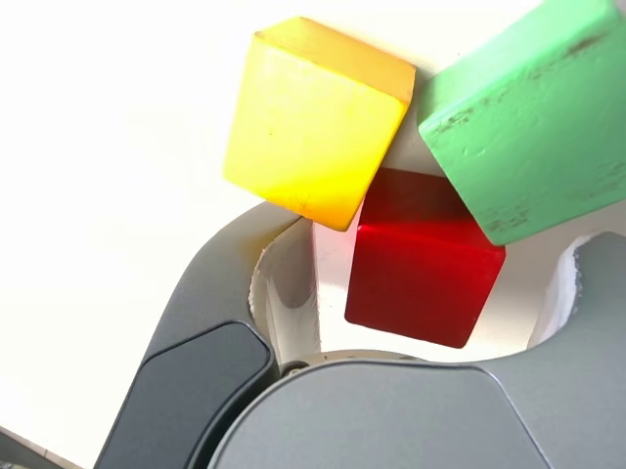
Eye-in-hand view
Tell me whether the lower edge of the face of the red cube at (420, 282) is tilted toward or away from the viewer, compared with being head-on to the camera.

Away

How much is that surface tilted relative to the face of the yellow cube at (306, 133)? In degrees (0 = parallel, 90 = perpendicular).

3°

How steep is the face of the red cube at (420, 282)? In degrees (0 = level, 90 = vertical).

6°

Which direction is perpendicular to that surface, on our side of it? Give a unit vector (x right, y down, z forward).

x=-0.24, y=0.48, z=-0.85

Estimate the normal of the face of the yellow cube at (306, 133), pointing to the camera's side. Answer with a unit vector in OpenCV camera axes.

x=-0.25, y=0.52, z=-0.81

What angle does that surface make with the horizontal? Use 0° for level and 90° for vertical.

3°

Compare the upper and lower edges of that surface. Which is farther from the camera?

Lower

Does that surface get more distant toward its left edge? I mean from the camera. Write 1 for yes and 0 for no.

1

